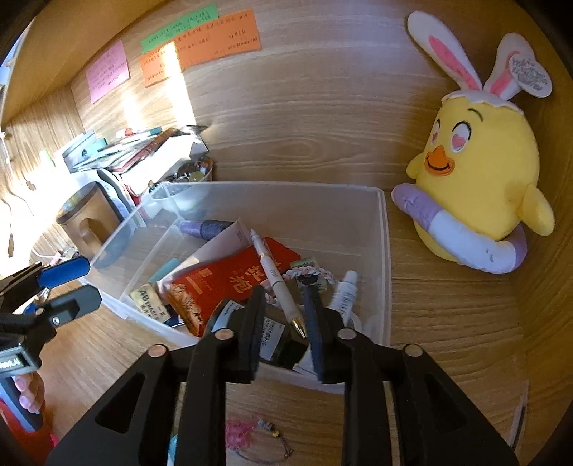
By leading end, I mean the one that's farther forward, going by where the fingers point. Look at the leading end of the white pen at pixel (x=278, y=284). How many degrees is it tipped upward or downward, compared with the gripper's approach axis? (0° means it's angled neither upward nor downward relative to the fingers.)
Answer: Upward by 17 deg.
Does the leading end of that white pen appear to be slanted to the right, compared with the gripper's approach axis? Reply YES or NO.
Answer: NO
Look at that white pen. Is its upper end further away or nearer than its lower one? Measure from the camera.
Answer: Further away.
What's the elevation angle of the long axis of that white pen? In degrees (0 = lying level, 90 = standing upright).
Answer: 9 deg.
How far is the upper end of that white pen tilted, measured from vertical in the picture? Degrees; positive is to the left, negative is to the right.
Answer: 26
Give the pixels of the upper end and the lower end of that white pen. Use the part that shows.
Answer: (x=252, y=229) and (x=305, y=338)
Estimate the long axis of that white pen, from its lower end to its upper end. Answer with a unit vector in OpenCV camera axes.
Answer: [-0.35, -0.48, 0.80]
